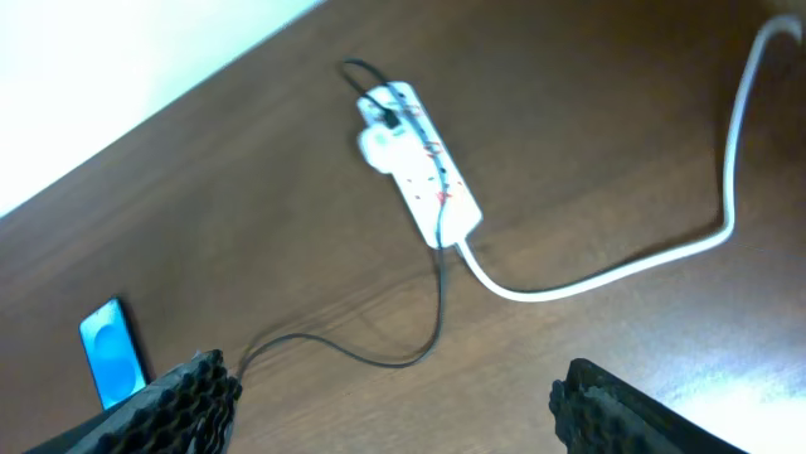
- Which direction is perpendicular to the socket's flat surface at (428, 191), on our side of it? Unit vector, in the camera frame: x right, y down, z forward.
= x=-0.22, y=-0.18, z=-0.96
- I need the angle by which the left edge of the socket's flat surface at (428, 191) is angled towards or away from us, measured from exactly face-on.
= away by 10°
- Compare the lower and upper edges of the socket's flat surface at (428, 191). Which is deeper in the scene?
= upper
